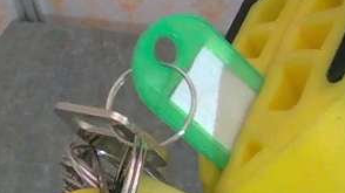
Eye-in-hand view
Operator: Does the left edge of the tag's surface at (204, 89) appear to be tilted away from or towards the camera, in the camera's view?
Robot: towards the camera
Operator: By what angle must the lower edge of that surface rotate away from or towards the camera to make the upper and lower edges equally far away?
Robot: turn it 5° towards the camera
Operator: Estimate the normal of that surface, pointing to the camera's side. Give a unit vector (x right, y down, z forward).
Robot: x=0.50, y=0.09, z=-0.86
